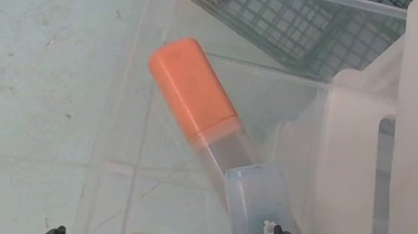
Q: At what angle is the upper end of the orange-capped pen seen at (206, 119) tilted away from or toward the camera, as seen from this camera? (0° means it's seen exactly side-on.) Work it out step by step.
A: Ends: upper (168, 43); lower (244, 194)
Axis, lower to upper (right, down, forward): [-0.44, -0.87, 0.23]
Result: 14 degrees away.
